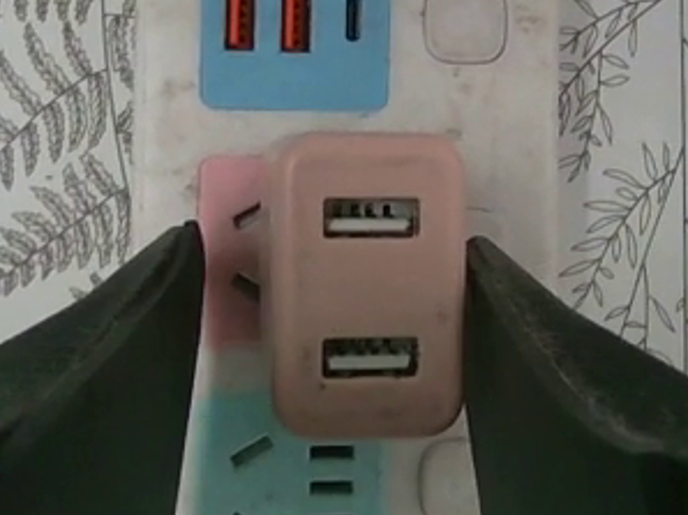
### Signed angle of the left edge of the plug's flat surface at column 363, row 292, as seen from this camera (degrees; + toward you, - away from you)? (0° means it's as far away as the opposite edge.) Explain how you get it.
Normal (right, down, forward): [0.11, 0.11, -0.99]
Result: 8

